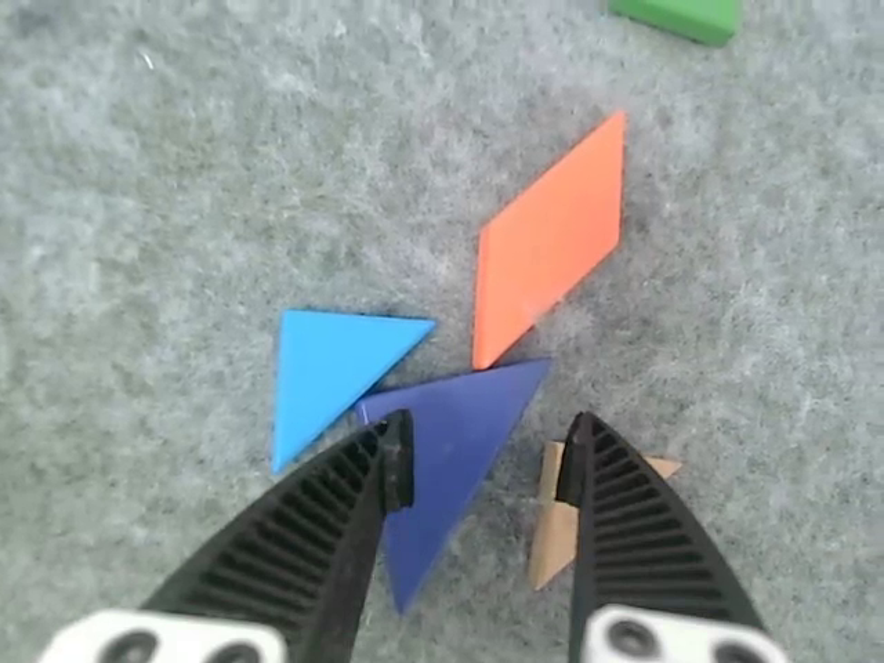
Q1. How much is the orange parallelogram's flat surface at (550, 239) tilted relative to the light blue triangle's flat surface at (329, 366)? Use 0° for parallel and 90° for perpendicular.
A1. 2 deg

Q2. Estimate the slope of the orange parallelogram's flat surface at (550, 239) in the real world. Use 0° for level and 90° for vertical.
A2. 2 deg

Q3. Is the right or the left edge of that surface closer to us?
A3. left

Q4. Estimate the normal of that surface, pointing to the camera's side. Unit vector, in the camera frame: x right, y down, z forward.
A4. (0.21, -0.05, -0.98)

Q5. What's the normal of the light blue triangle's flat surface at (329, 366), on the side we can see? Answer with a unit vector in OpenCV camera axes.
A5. (0.23, -0.02, -0.97)

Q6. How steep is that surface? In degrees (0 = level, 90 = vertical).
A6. 2 deg

